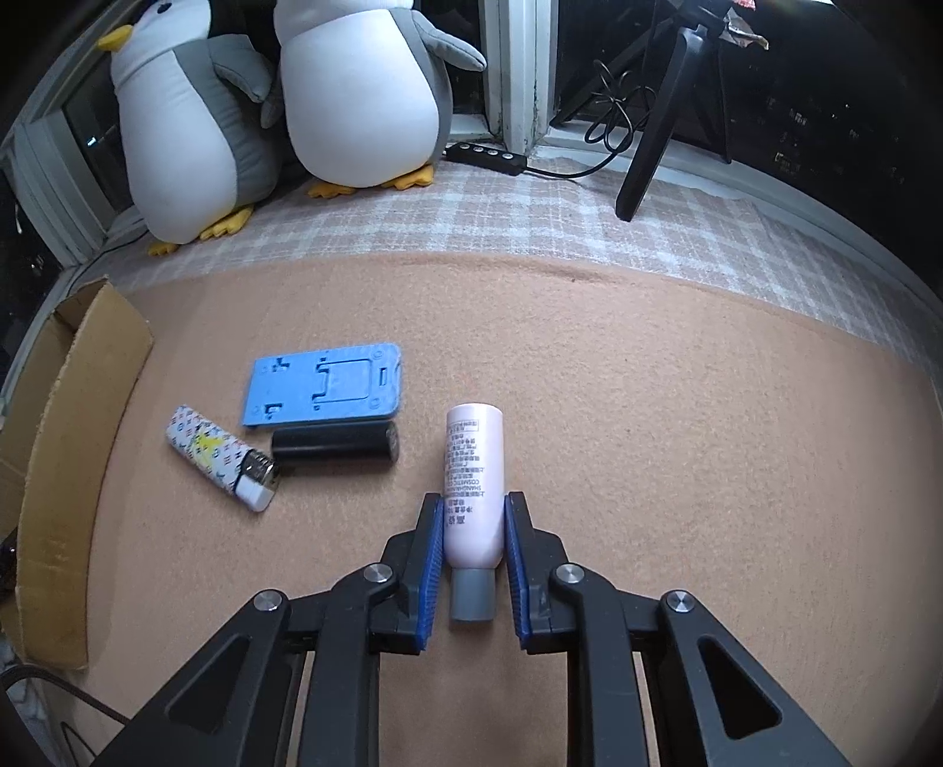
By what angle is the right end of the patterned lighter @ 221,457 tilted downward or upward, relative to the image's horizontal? Downward by 38 deg
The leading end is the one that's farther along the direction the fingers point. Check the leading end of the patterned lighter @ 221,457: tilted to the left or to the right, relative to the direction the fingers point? To the left
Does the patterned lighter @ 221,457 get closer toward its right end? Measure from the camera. Yes
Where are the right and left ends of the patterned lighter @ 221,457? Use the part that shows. 274,495 and 171,416
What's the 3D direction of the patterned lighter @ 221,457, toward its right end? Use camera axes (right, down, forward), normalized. x=0.92, y=0.33, z=-0.23
